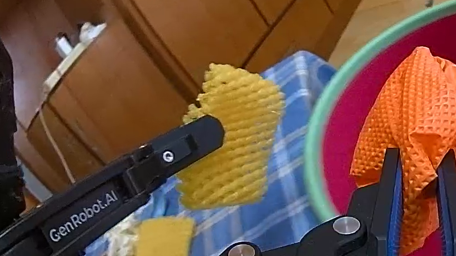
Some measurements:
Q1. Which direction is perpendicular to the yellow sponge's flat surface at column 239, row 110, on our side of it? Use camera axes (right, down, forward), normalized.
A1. [0.41, 0.08, -0.91]

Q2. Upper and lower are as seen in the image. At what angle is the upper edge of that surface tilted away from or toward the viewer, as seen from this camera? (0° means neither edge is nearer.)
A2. 2 degrees toward the viewer.

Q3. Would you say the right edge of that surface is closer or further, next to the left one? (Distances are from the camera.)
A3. Further.

